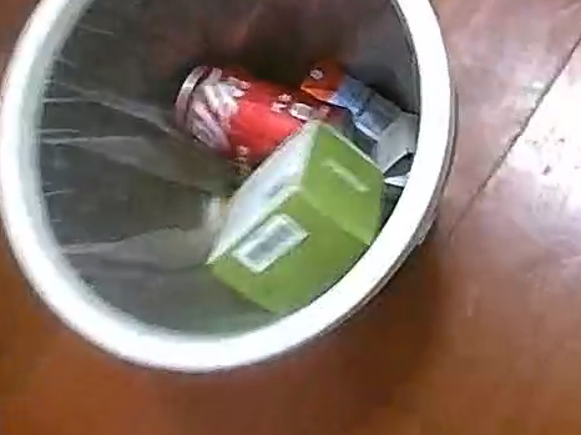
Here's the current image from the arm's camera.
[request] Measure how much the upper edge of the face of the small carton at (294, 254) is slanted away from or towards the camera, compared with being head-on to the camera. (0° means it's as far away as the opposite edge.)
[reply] 12 degrees towards
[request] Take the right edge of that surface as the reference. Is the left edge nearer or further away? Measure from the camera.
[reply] further away
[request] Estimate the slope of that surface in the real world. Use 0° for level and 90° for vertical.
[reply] 17 degrees
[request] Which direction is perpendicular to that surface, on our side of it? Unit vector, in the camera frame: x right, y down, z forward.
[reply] x=-0.33, y=0.16, z=-0.93
